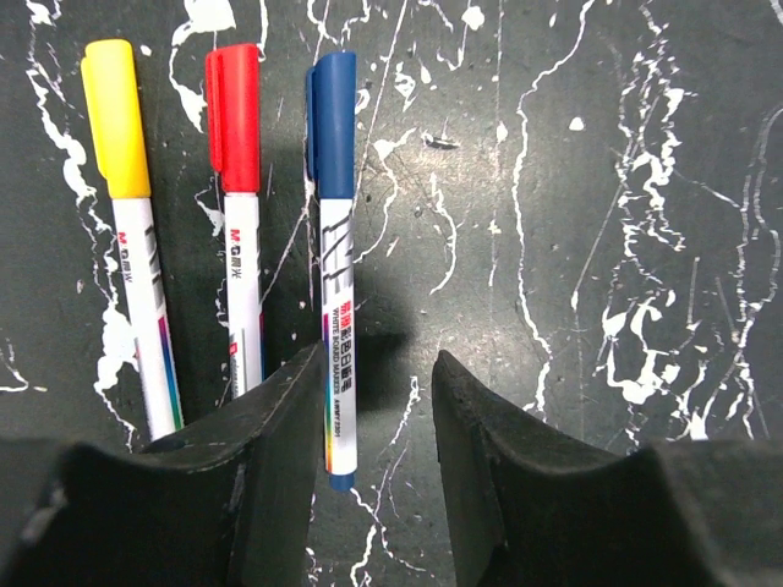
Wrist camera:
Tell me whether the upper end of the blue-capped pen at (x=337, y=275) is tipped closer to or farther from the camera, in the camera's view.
closer
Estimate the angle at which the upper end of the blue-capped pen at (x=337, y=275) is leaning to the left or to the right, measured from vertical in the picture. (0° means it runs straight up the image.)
left by 2 degrees
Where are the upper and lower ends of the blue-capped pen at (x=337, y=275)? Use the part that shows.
(x=329, y=52) and (x=345, y=491)
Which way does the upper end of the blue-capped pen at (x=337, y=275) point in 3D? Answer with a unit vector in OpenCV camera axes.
(-0.01, -0.98, -0.20)
